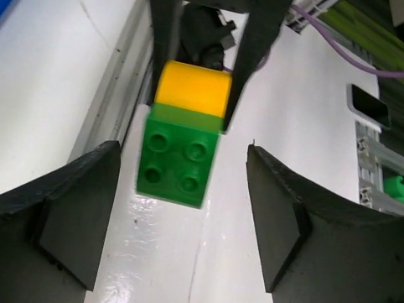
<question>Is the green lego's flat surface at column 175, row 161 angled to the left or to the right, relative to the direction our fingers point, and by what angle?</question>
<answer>left by 10°</answer>
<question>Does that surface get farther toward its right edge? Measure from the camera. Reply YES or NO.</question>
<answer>NO</answer>
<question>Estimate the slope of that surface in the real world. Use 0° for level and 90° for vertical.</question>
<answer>52°</answer>
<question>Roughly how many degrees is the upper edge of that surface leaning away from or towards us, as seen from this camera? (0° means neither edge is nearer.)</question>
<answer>towards by 22°</answer>
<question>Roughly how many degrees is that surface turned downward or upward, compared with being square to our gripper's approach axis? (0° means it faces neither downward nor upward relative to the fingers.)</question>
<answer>up by 37°</answer>
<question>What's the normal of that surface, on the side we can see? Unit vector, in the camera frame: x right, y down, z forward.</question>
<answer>x=-0.13, y=0.34, z=-0.93</answer>
